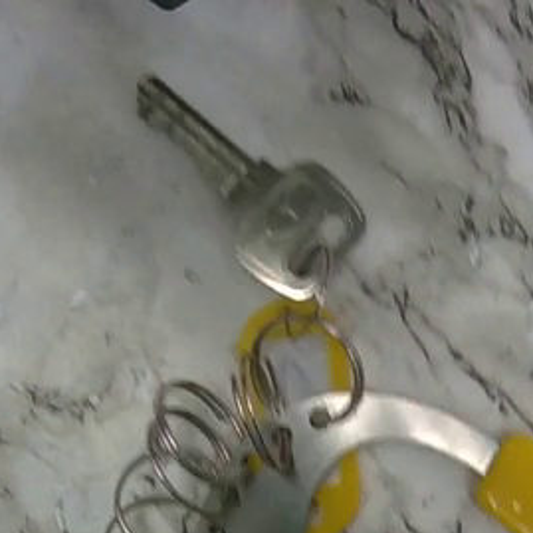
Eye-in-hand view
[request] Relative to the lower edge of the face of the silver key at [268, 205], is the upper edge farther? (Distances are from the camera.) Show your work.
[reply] Normal (right, down, forward): (-0.13, -0.17, -0.98)
Result: Yes
